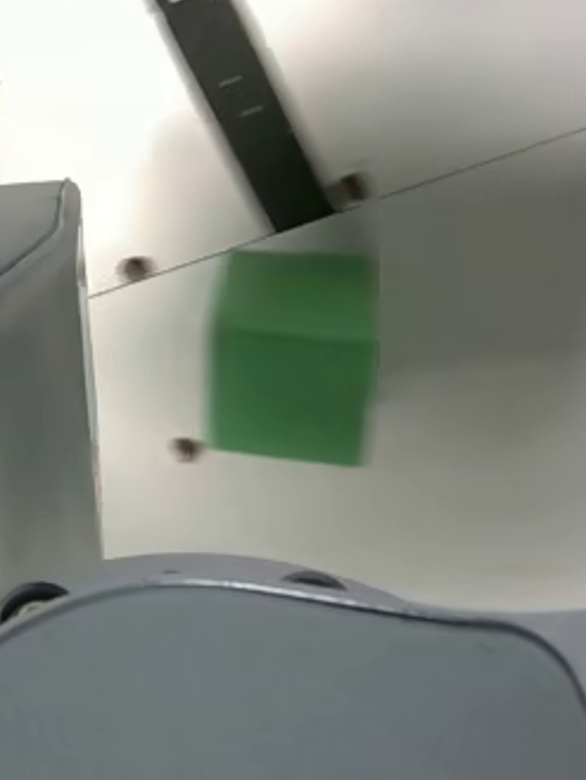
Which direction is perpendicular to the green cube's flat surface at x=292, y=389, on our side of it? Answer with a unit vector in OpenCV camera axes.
(-0.05, 0.58, -0.81)
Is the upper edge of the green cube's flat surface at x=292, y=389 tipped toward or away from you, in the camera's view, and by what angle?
Toward by 36 degrees
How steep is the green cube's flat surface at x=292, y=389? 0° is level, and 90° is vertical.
2 degrees
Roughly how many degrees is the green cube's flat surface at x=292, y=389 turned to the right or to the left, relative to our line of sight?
Left by 4 degrees
